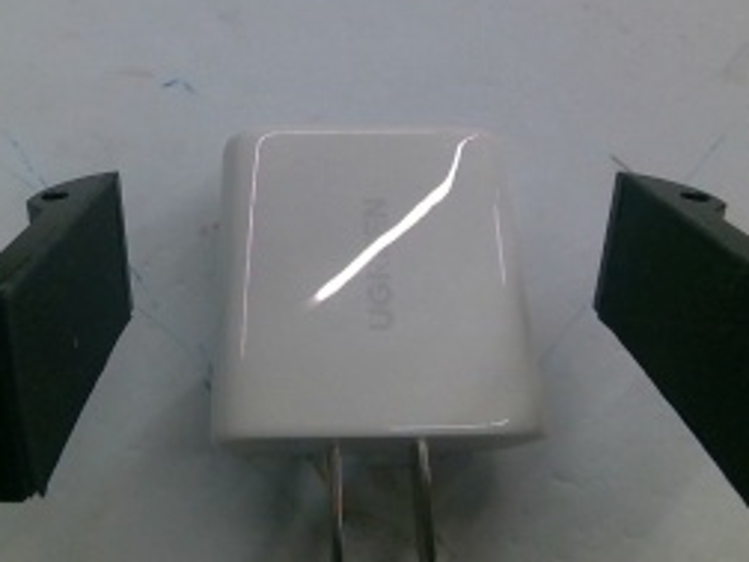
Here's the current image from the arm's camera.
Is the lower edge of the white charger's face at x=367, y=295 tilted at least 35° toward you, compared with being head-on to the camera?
no

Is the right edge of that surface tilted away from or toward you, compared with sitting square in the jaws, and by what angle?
away by 1°

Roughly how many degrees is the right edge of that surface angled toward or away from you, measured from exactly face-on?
away by 7°

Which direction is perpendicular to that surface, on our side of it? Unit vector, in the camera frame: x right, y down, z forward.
x=0.12, y=-0.33, z=-0.94

